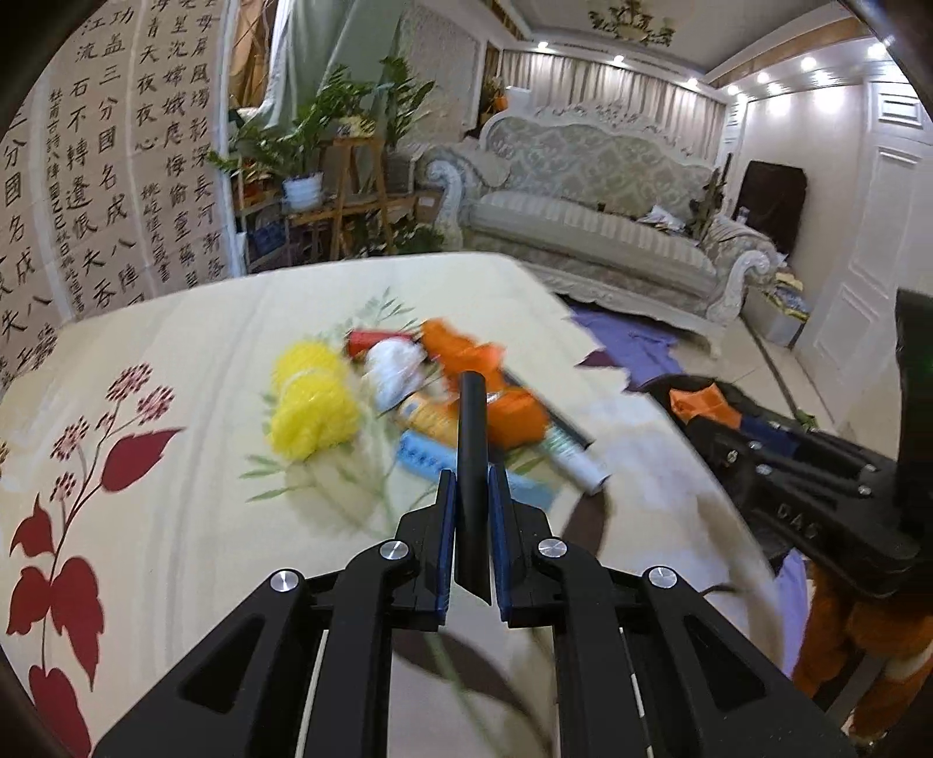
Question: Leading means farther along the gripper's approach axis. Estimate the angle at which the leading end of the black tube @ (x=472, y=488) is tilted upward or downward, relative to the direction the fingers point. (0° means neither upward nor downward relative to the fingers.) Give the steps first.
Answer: Ends: upper (x=474, y=372); lower (x=471, y=603)
Axis, lower to upper (right, down, forward): x=0.02, y=-0.81, z=0.59
Fingers: x=0.00, y=-0.23, z=0.97
Result: 41° up

